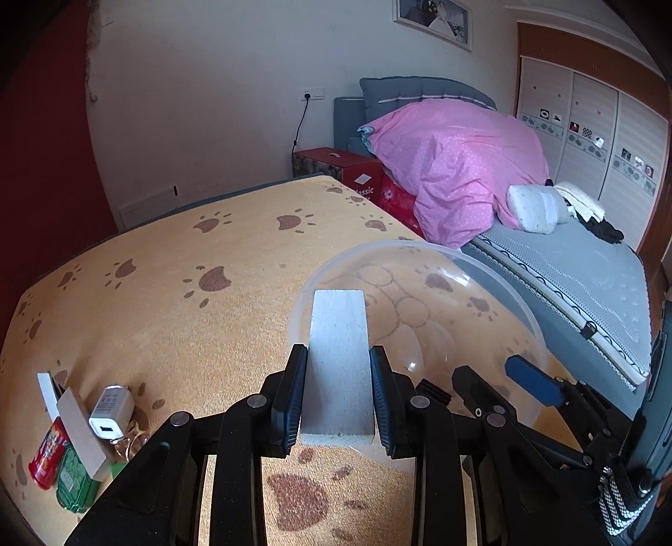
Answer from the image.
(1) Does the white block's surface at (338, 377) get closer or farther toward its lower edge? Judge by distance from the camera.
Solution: Closer.
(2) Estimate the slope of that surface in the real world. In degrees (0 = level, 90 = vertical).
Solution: 2°.
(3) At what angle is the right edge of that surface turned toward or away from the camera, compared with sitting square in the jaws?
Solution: 0°.
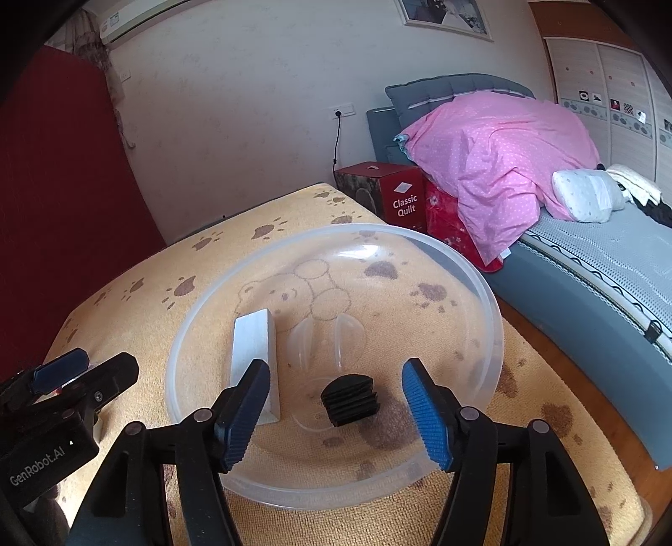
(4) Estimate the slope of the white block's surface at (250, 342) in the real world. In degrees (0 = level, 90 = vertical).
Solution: 2°.
